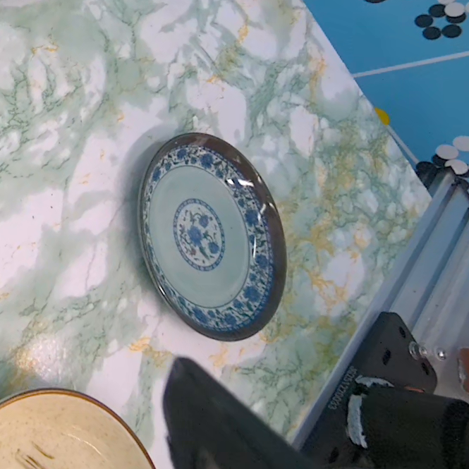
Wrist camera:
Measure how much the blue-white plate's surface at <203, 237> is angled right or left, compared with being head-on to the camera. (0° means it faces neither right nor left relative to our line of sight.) Right by 48 degrees
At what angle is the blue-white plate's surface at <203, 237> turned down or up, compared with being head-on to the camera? Up by 9 degrees
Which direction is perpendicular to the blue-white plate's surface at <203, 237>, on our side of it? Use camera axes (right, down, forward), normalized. (0.77, -0.12, -0.62)
